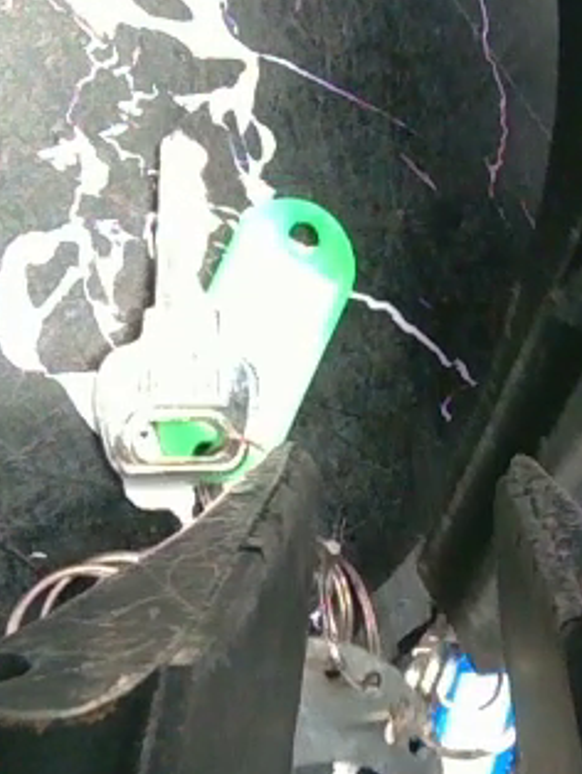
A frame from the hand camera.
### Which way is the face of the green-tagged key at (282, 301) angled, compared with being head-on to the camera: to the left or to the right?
To the right

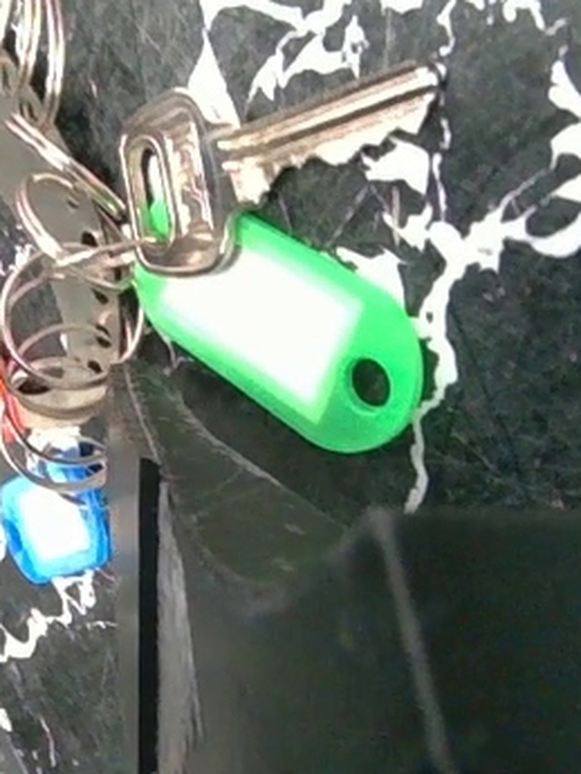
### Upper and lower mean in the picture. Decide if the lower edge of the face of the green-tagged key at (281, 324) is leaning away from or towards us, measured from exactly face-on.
Away from us

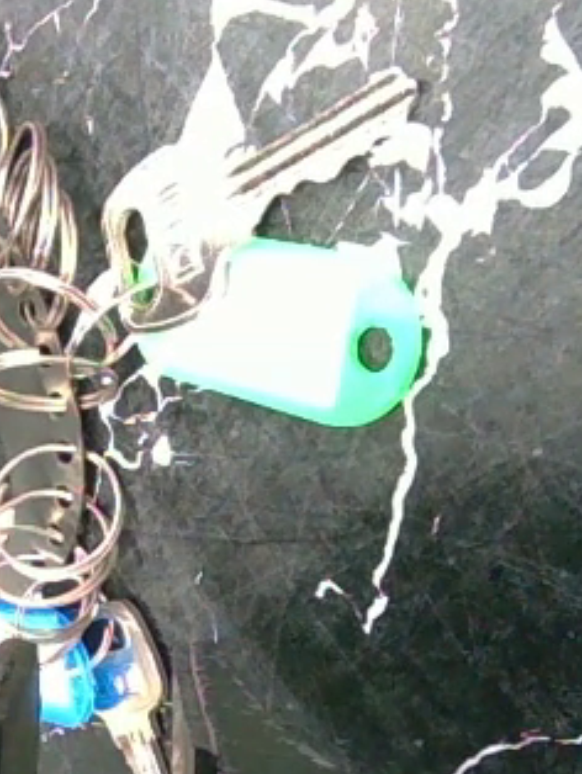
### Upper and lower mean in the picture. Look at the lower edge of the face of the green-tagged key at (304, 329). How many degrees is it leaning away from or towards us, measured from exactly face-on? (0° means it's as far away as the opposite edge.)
0 degrees

